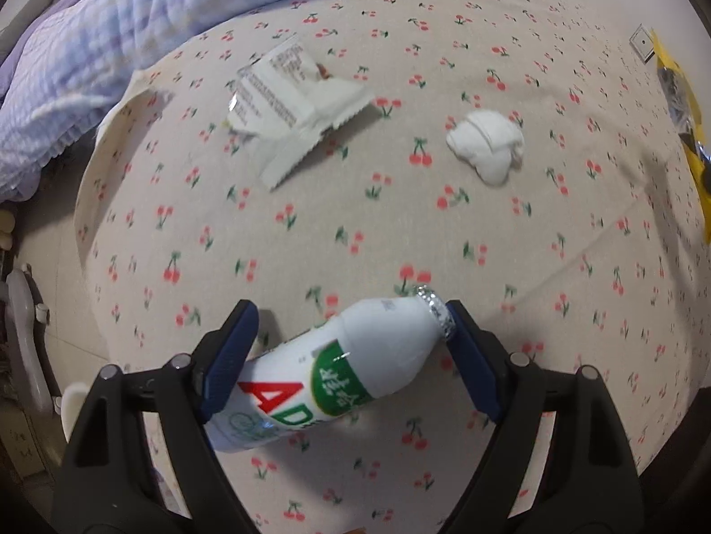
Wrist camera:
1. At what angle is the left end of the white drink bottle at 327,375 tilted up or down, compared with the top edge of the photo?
29 deg down
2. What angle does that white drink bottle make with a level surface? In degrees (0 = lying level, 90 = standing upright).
1 deg
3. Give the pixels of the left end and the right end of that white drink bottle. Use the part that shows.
204,431 and 442,300
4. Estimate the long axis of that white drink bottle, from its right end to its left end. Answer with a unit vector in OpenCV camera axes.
[-0.84, 0.54, -0.05]
